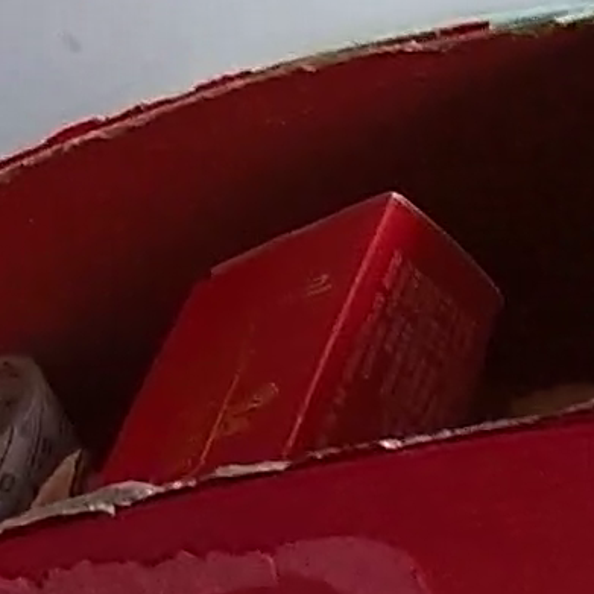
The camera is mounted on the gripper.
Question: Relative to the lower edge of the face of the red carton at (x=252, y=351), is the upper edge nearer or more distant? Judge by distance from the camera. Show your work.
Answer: Normal (right, down, forward): [-0.68, -0.60, -0.43]
Result: more distant

